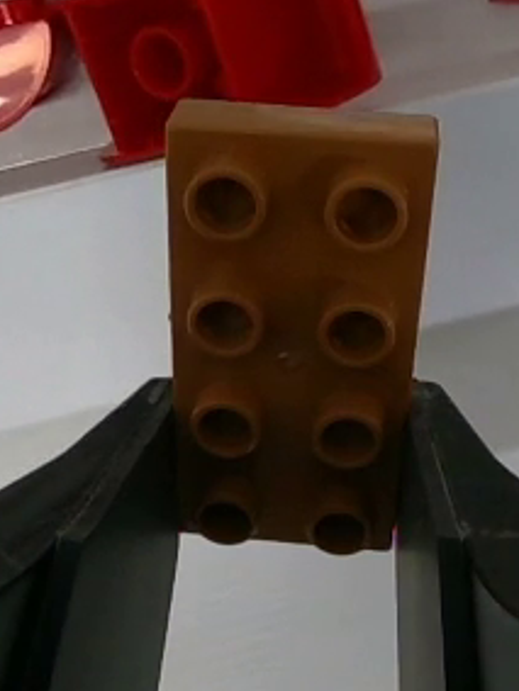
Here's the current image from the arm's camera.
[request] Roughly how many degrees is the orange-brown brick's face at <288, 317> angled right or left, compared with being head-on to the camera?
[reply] left by 2 deg
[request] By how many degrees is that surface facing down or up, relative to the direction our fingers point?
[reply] up by 26 deg
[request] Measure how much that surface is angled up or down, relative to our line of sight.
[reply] down by 26 deg
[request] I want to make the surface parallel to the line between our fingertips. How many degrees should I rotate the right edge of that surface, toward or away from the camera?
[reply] 0 deg
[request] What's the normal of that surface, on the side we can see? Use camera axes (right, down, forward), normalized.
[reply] x=-0.06, y=0.46, z=-0.89
